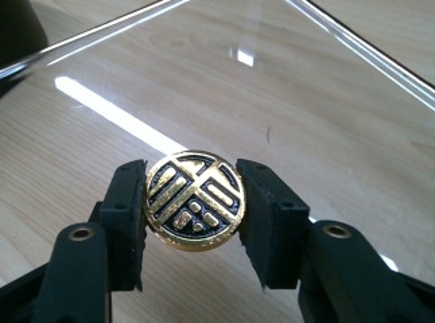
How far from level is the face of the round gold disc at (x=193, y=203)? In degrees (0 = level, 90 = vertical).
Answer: 3 deg
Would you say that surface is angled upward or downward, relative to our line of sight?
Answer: Up
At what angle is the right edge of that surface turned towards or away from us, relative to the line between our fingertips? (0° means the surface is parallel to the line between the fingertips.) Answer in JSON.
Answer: {"direction": "towards", "degrees": 6}
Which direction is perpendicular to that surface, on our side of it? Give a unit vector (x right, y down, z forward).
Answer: x=0.05, y=-0.46, z=-0.88
